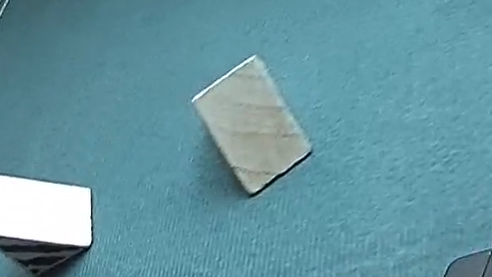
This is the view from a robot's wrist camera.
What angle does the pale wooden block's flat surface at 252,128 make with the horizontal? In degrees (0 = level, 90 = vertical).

45°

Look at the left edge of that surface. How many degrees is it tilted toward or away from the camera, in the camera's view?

6° away

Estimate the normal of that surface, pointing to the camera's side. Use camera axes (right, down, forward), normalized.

x=-0.11, y=0.04, z=-0.99

